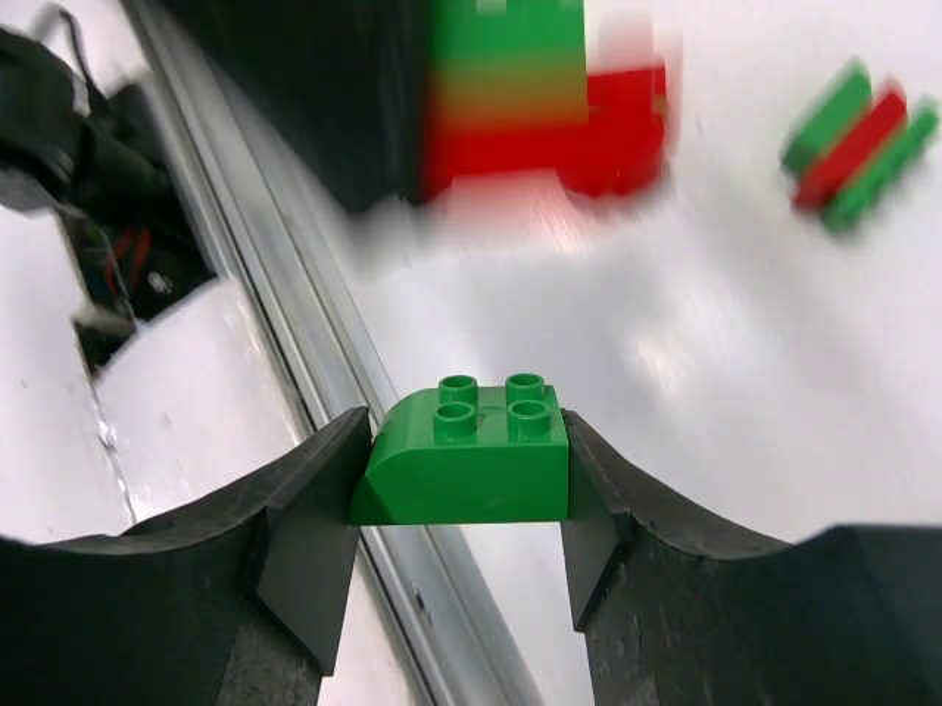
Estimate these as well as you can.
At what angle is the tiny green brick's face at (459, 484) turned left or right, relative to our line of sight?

4 deg left

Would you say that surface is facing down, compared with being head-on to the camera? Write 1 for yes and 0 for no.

1

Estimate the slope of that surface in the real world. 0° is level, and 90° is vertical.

29 deg

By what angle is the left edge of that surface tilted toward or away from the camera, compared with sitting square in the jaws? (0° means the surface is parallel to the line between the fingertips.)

1 deg away

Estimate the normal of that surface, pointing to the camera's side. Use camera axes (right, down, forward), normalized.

x=-0.04, y=0.27, z=-0.96

